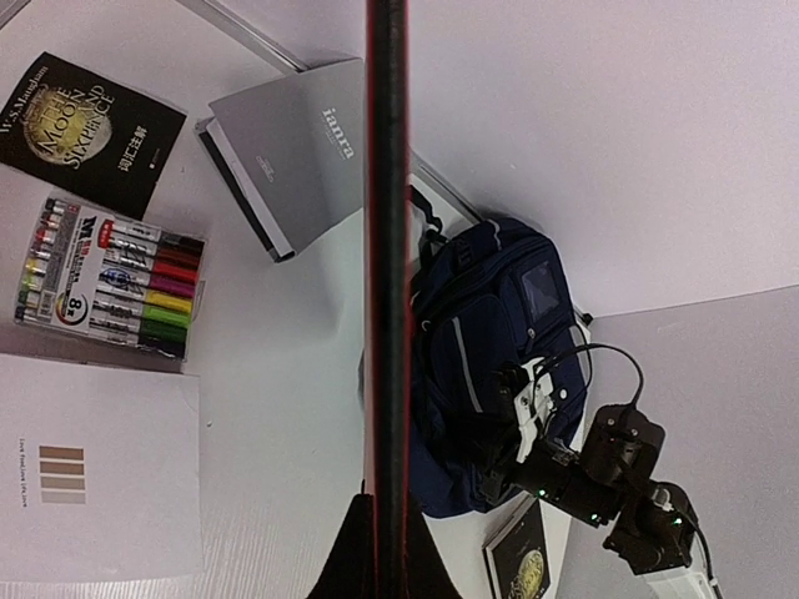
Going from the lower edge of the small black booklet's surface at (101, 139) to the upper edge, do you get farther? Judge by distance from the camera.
yes

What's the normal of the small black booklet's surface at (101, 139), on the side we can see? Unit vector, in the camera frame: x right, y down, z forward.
x=0.69, y=-0.14, z=-0.71

